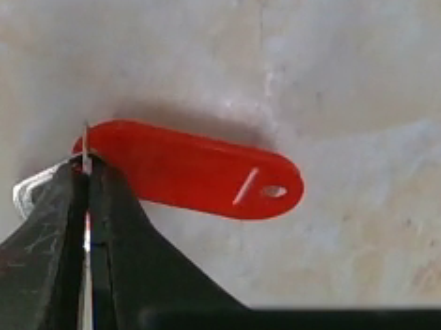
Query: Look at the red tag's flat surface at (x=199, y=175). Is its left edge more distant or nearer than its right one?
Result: Nearer
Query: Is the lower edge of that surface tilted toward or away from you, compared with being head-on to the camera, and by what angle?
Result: Away by 24°
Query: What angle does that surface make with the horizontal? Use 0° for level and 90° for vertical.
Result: 6°
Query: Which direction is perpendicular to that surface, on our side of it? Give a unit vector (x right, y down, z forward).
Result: (0.17, 0.39, -0.91)
